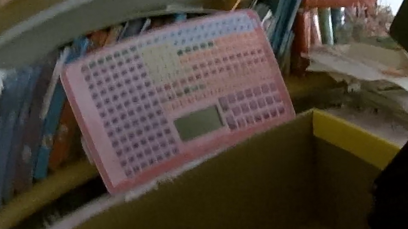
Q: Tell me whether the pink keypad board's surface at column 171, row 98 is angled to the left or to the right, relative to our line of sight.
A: right
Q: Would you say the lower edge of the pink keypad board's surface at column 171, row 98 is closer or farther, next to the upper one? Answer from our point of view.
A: closer
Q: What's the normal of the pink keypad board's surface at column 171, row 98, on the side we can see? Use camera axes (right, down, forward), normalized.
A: [0.26, -0.16, -0.95]
